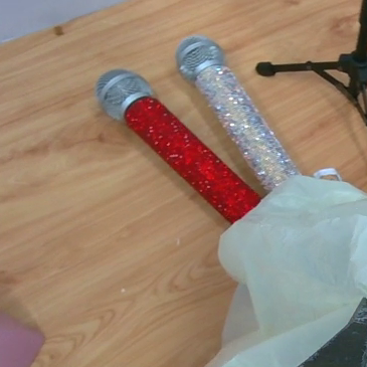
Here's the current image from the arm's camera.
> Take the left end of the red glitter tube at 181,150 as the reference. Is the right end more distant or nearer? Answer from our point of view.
Nearer
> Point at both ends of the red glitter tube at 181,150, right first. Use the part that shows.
245,215 and 104,74
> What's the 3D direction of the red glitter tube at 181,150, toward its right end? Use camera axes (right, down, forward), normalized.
[0.61, 0.67, -0.43]
